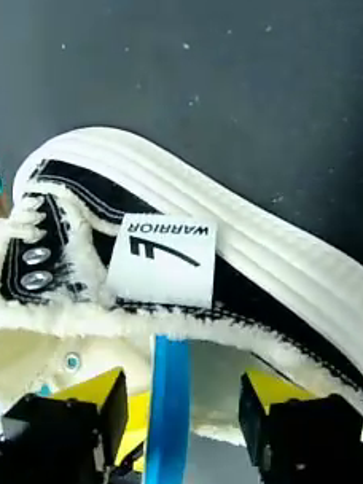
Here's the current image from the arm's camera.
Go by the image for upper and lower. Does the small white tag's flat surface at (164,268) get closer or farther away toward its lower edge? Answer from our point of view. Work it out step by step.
Normal (right, down, forward): [-0.07, -0.49, -0.87]
Result: Closer
